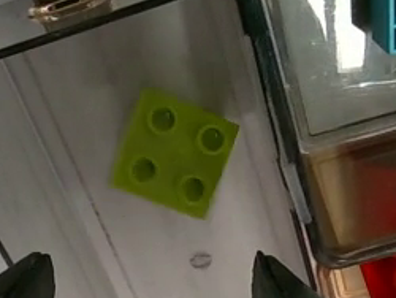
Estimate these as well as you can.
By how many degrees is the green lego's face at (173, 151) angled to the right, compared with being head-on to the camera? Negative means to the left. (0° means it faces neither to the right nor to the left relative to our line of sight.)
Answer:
0
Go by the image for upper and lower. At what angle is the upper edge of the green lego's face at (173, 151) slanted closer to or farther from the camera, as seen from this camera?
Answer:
closer by 3 degrees
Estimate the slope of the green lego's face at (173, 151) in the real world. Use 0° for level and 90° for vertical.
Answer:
23 degrees
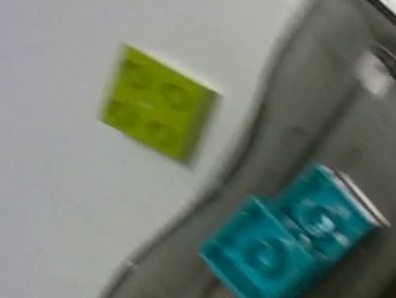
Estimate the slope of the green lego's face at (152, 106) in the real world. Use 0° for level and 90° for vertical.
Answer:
0 degrees
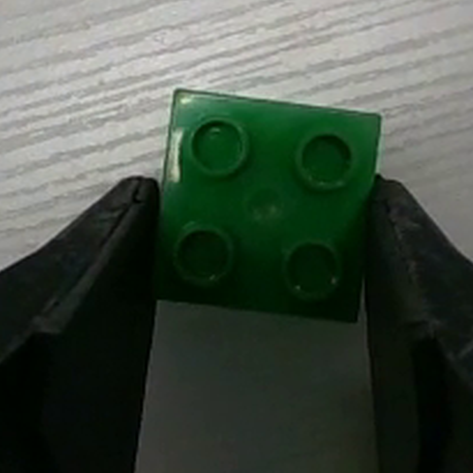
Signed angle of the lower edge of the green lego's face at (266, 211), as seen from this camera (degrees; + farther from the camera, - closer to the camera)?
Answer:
8
